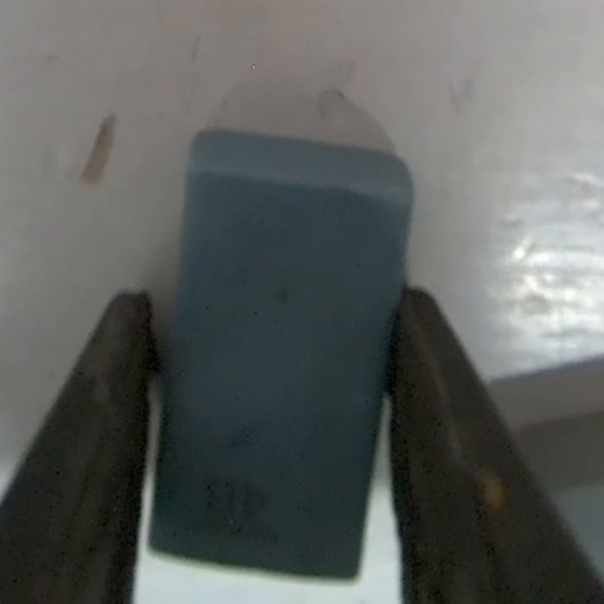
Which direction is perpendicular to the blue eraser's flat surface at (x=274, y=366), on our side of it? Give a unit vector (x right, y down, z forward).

x=0.06, y=0.46, z=-0.88

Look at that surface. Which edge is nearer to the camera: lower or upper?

Upper

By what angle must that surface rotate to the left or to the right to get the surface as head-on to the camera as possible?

Turn it left by 2 degrees

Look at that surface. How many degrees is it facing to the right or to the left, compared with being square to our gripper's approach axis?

Right by 1 degree

